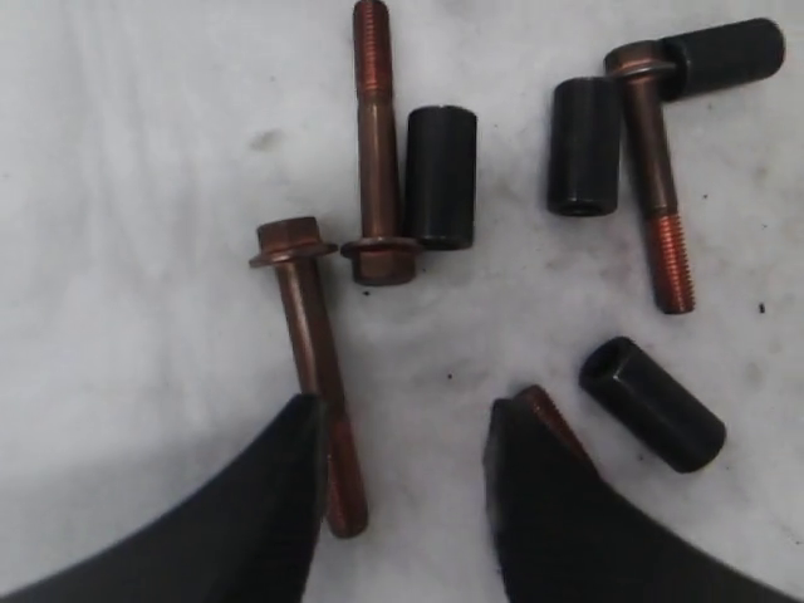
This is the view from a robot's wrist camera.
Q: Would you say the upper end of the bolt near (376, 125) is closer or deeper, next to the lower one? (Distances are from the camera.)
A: deeper
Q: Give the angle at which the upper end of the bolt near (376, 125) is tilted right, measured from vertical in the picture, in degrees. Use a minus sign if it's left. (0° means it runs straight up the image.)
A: -3
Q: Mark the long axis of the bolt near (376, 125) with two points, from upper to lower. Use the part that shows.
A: (369, 0) and (382, 239)
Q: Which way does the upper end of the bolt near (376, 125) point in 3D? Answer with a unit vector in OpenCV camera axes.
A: x=-0.05, y=-0.99, z=0.16
